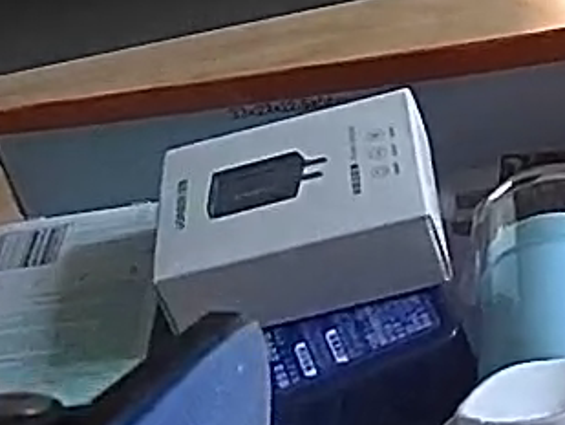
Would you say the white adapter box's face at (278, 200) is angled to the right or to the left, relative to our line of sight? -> left
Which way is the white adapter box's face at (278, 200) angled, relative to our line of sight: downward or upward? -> up
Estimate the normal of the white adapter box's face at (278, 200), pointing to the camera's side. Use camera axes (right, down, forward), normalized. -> [-0.28, -0.74, -0.61]
